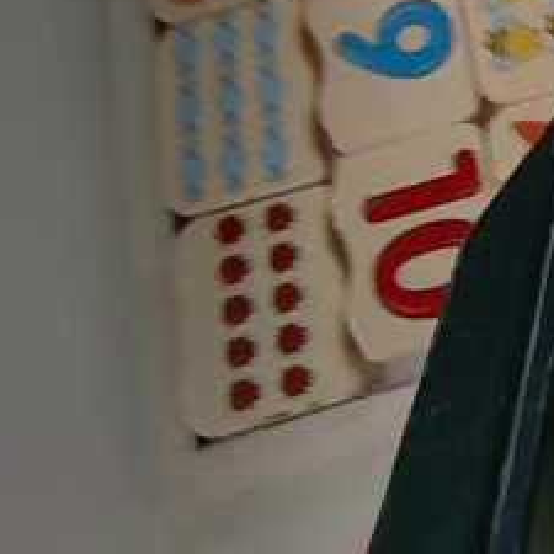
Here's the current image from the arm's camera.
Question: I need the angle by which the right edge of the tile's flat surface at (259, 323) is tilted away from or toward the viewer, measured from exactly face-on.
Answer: 26° toward the viewer.

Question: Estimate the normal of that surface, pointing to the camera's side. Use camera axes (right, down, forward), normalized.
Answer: [-0.43, -0.04, -0.90]

